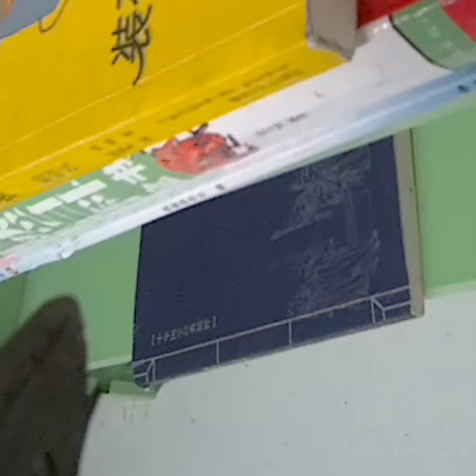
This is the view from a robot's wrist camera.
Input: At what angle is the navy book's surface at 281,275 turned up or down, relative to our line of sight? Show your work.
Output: Normal (right, down, forward): (-0.74, -0.16, -0.65)
Result: 10° up
